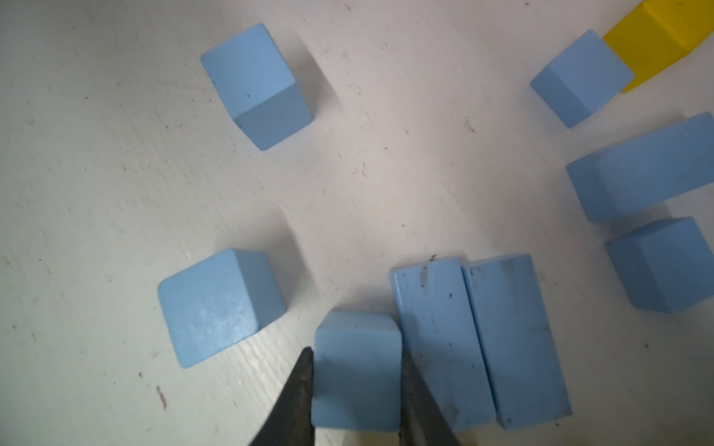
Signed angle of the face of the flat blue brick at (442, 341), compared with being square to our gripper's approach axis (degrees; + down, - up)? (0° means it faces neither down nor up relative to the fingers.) -33
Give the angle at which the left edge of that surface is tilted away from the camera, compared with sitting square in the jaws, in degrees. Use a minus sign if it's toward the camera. -2
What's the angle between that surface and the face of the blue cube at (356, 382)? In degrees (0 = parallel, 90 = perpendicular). 8°
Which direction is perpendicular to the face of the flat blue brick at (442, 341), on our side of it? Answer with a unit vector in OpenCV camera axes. [0.02, -0.12, -0.99]
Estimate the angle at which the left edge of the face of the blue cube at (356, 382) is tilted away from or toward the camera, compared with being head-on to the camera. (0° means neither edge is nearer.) Away by 3°
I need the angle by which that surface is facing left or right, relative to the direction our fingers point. Left by 2°
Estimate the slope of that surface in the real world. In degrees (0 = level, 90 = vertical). 7°
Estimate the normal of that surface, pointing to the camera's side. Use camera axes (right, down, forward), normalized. [-0.04, -0.24, -0.97]
